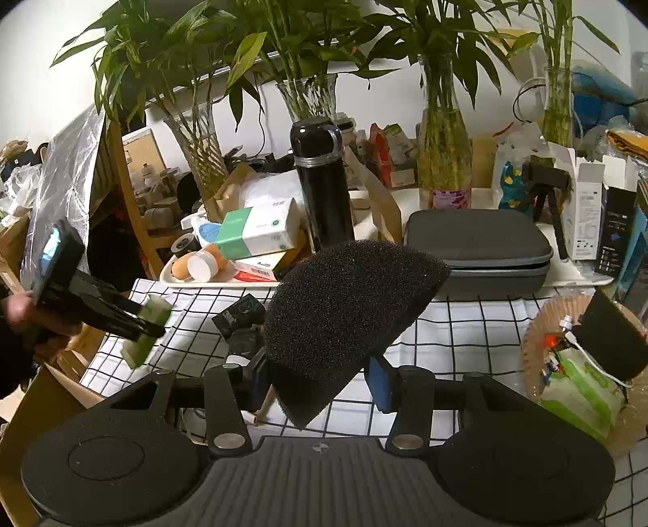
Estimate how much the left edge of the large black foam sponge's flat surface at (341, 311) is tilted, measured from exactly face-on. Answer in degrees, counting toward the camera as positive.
0
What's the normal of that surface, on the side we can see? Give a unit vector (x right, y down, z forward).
x=-0.07, y=-0.02, z=-1.00
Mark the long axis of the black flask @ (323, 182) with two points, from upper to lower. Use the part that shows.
(310, 117) and (336, 248)
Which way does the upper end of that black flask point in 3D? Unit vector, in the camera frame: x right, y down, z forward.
x=-0.17, y=-0.75, z=-0.64
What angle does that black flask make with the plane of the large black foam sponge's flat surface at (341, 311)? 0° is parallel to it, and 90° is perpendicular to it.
41°
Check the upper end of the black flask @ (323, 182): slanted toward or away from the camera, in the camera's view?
Toward the camera
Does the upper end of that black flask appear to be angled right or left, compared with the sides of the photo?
Left
